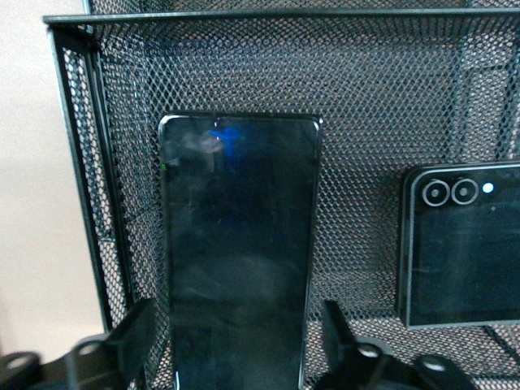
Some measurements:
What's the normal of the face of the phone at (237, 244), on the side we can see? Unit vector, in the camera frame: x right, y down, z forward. (-0.01, 0.24, -0.97)
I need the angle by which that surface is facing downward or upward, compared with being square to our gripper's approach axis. 8 degrees down
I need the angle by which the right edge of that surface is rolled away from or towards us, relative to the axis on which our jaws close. 1 degree towards
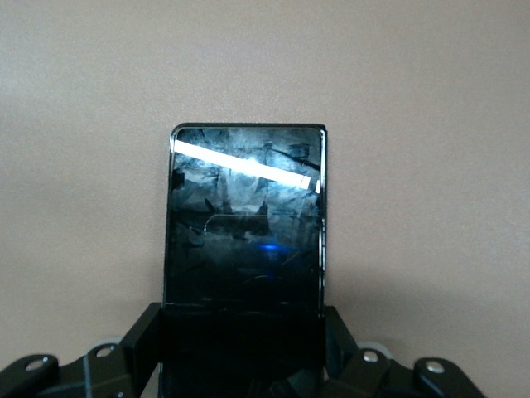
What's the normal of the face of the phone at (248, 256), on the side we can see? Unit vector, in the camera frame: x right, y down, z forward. (-0.03, -0.09, -1.00)
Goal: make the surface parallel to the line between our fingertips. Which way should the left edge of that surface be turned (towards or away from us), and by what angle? turn it 2 degrees towards us
